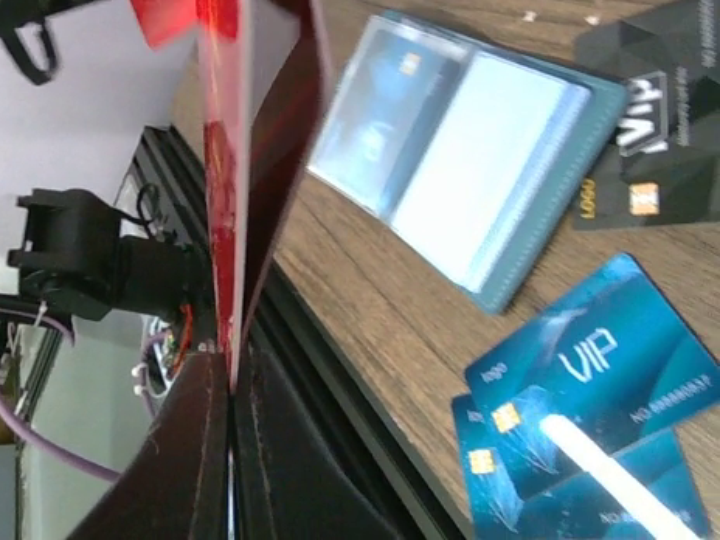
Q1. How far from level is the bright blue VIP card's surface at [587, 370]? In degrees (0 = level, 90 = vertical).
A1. 0°

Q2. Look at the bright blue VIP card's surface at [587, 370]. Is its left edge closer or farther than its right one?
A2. farther

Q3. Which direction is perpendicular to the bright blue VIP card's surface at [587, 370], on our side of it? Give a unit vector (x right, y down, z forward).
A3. [-0.76, -0.18, -0.63]

